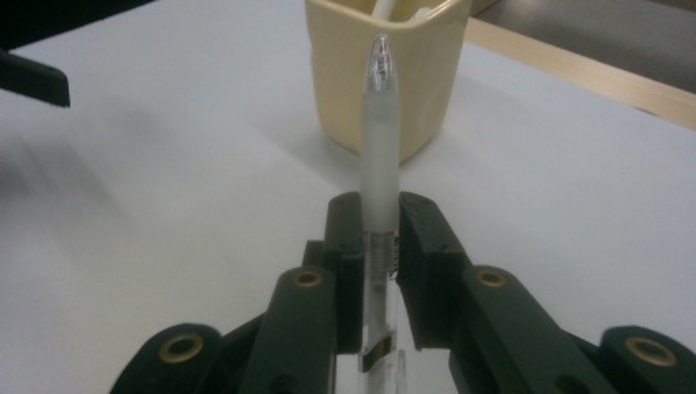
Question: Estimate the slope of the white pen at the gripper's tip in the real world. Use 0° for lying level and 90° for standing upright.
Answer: 46 degrees

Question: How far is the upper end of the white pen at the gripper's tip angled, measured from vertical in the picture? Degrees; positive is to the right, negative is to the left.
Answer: 1

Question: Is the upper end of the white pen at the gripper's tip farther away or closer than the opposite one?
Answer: Closer

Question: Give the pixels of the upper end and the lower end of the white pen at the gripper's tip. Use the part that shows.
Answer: (382, 35) and (378, 393)

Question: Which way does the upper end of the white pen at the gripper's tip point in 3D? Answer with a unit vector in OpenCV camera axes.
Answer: [0.00, -0.99, -0.13]

